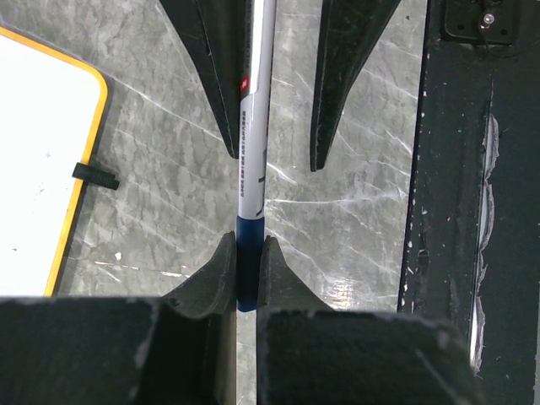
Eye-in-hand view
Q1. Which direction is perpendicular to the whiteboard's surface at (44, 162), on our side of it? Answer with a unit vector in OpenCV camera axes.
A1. (0.58, 0.06, -0.81)

